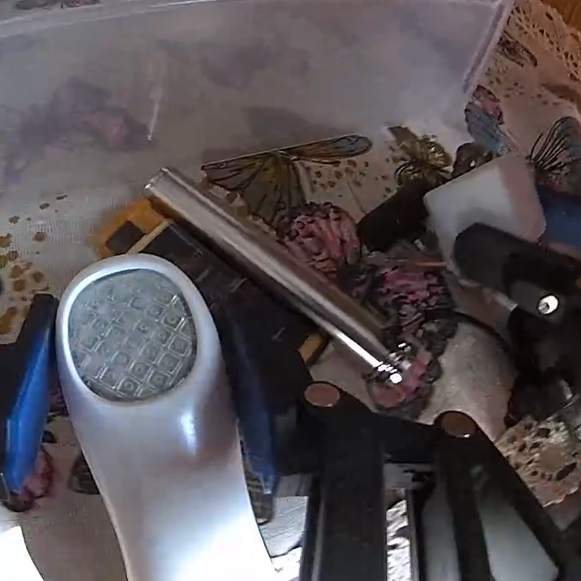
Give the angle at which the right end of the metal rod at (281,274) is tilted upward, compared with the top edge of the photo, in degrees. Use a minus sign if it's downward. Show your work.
Ends: right (408,371); left (152,176)
Result: -37
